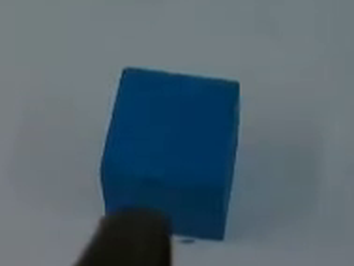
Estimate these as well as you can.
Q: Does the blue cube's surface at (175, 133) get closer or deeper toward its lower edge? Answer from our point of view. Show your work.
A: Normal (right, down, forward): (-0.04, -0.51, -0.86)
Result: closer
